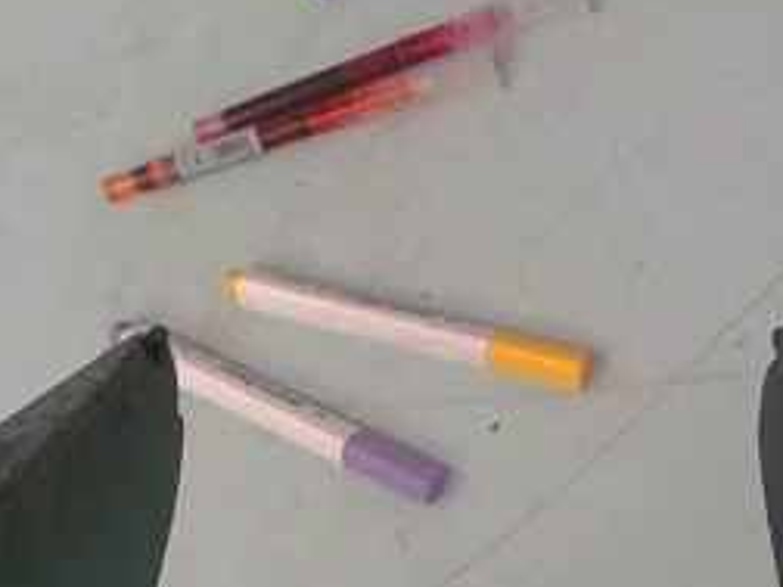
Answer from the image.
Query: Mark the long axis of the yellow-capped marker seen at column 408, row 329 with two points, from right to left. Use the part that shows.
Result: column 592, row 375 and column 222, row 283
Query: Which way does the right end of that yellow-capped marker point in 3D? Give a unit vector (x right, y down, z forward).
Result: x=0.91, y=0.22, z=-0.34
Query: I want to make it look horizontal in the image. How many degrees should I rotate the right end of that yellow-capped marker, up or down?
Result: Turn it up by 14 degrees
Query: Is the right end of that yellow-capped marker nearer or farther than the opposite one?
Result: Nearer
